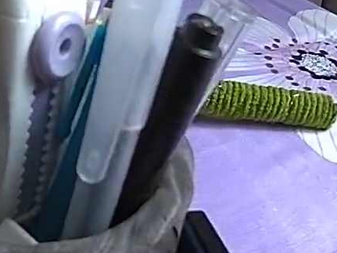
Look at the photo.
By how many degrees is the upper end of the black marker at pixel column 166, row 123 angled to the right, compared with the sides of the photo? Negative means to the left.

23

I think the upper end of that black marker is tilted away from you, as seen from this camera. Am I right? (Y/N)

N

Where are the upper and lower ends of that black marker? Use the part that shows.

column 209, row 17 and column 119, row 226

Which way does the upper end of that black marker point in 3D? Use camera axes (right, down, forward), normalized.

x=0.35, y=-0.79, z=-0.50

